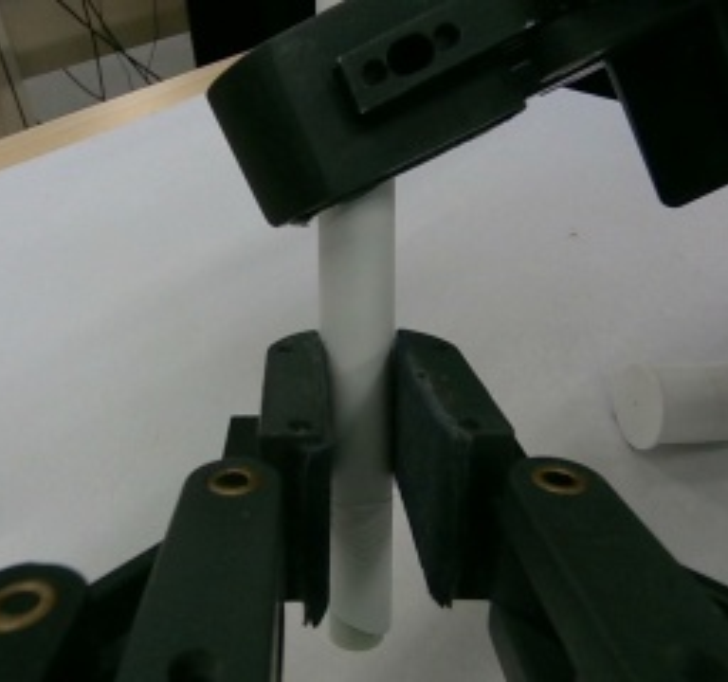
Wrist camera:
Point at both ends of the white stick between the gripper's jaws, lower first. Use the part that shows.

(364, 650) and (355, 181)

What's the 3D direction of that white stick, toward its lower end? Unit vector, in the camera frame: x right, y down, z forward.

[0.02, 0.98, 0.19]

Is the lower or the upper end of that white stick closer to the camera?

the upper end

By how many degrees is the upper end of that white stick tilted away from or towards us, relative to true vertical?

away from us by 31°

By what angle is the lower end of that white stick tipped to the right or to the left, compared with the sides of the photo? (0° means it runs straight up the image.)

to the right by 1°

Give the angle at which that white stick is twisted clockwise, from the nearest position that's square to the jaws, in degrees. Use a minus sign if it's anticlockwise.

-2

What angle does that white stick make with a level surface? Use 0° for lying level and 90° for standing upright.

59°

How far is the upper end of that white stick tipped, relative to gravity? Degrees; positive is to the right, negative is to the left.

-2

